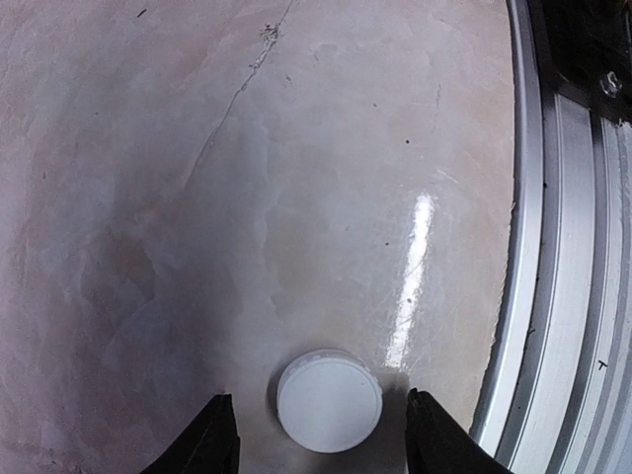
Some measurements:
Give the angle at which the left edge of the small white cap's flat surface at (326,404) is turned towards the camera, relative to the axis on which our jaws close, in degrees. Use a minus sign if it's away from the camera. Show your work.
Normal (right, down, forward): (0.07, -0.17, -0.98)
Line between the fingertips: (1.00, -0.02, -0.01)
Result: 5

